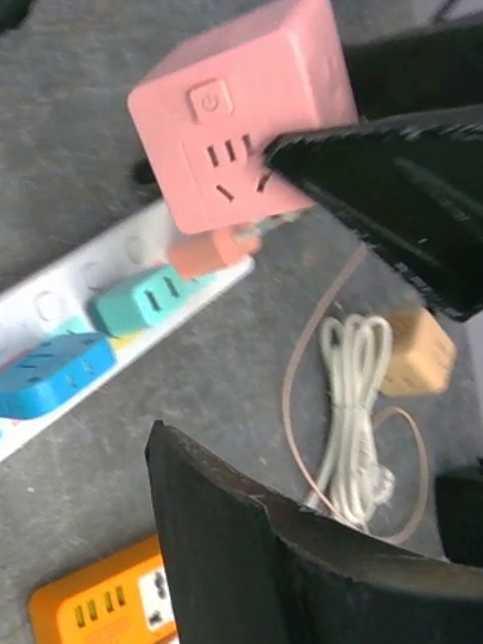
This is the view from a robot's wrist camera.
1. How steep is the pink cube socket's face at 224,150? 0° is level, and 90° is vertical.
78°
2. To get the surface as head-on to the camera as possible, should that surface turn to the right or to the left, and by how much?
turn it 17° right
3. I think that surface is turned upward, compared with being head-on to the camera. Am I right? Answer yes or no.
no
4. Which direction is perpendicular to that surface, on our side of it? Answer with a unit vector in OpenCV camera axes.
[-0.27, 0.56, -0.78]
